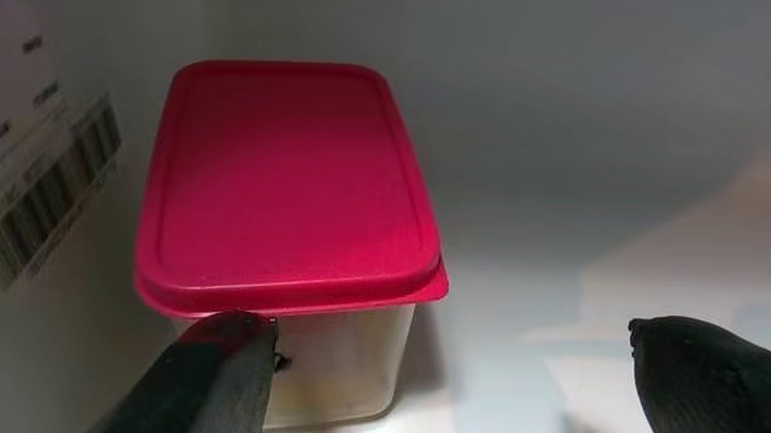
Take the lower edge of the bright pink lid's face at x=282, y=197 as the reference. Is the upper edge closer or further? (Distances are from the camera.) further
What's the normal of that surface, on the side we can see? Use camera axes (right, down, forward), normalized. x=0.11, y=-0.73, z=-0.67
